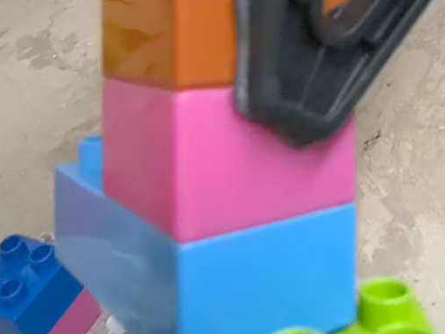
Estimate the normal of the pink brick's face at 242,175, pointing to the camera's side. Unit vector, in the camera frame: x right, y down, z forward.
(0.43, 0.20, -0.88)
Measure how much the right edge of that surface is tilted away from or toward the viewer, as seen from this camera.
28° away from the viewer
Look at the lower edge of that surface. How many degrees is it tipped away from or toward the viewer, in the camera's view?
14° away from the viewer
